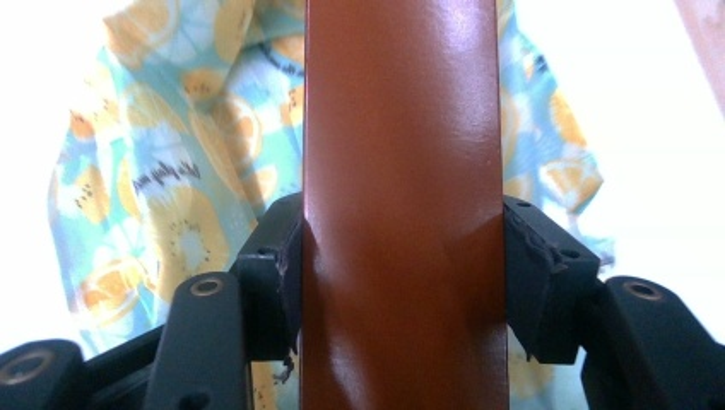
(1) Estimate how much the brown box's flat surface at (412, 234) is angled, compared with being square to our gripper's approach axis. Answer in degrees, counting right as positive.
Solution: -2
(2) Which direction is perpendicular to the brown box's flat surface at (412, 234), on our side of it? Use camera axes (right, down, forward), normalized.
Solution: x=-0.02, y=-0.14, z=-0.99
